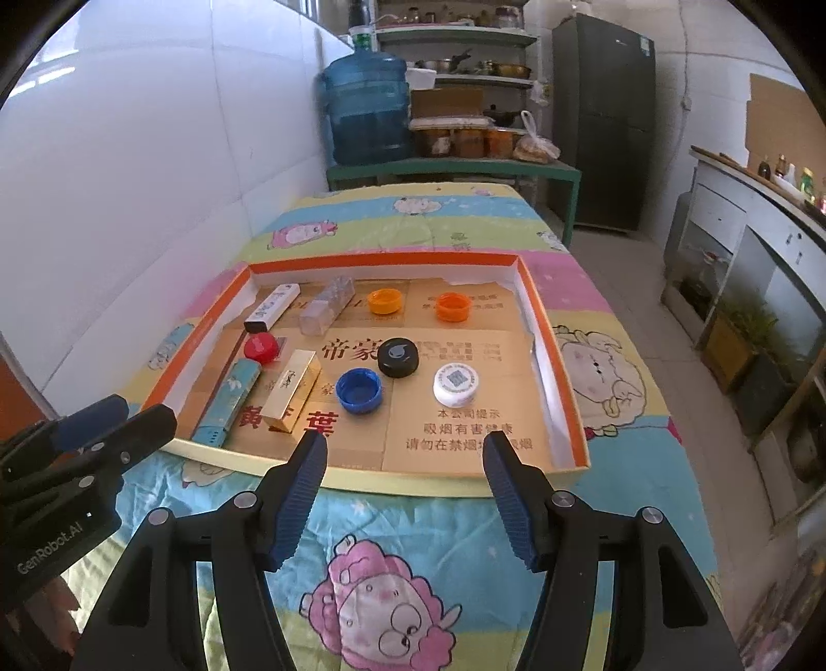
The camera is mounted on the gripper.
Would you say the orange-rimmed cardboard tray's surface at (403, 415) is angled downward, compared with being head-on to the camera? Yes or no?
No
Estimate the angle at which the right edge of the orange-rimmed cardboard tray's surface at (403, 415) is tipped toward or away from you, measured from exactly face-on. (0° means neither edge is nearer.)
Toward by 5°
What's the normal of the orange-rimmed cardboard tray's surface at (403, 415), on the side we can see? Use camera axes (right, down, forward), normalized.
[-0.05, -0.74, -0.67]
